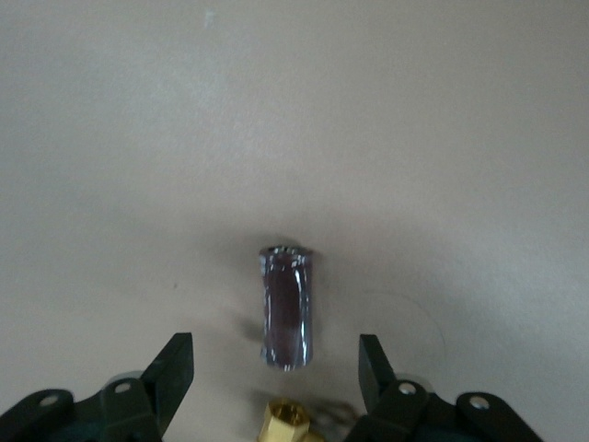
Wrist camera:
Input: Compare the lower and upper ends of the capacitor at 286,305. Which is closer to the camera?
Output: the upper end
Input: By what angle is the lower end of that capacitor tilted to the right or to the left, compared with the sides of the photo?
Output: 0°
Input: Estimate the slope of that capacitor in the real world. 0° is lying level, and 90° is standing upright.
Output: 2°
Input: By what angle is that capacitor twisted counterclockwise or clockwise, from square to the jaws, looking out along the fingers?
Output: clockwise by 1°
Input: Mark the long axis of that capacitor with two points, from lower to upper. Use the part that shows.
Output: 286,370 and 286,245
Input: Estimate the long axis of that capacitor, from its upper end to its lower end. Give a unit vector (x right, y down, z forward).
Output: x=-0.01, y=0.99, z=0.10
